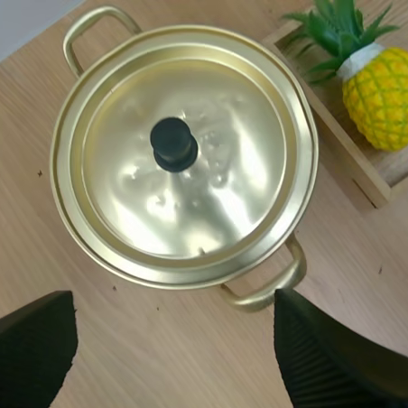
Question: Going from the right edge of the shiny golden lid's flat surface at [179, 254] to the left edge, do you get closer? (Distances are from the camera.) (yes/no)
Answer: no

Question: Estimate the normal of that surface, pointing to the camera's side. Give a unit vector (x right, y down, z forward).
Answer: x=-0.12, y=-0.16, z=-0.98

